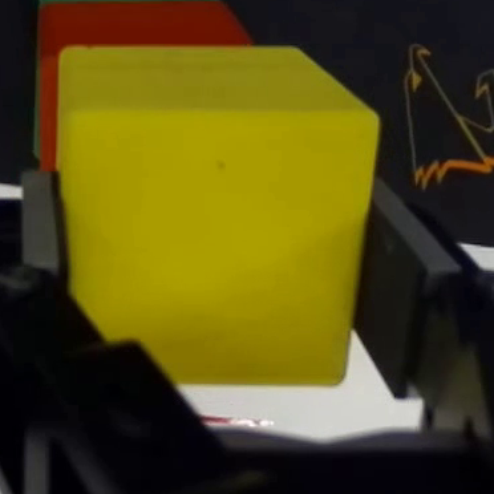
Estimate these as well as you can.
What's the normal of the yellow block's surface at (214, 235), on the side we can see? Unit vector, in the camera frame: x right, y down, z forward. [0.16, 0.42, -0.89]
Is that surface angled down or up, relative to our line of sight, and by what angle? Down by 25 degrees.
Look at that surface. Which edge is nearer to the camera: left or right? The left edge.
